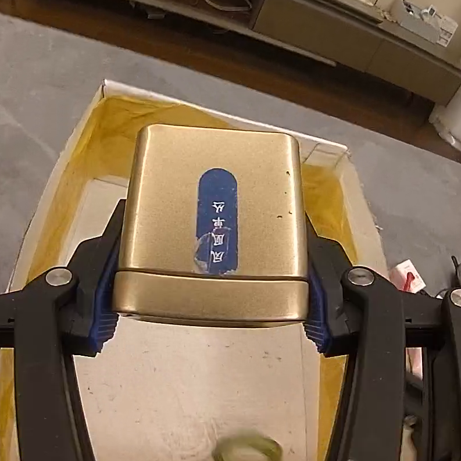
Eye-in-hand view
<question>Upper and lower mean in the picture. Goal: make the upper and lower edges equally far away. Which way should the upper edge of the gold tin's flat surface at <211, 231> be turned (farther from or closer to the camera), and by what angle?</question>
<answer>turn it 19 degrees closer to the camera</answer>
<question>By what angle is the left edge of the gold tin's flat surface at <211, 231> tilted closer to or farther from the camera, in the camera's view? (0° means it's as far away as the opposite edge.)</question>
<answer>2 degrees closer</answer>
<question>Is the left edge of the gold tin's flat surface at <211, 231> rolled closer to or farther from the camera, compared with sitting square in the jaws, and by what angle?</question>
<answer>1 degree closer</answer>
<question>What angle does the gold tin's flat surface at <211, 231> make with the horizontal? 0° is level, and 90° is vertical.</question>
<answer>21 degrees</answer>
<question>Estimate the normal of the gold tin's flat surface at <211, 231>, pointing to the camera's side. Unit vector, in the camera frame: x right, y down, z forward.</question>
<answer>(0.08, -0.33, -0.94)</answer>
